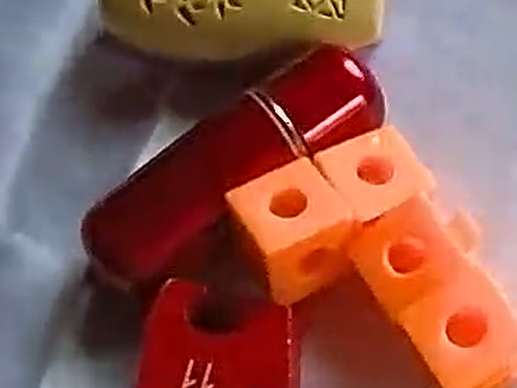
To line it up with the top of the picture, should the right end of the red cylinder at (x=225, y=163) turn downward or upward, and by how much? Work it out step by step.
Ends: right (x=363, y=60); left (x=93, y=273)
Result: Turn it down by 38 deg.
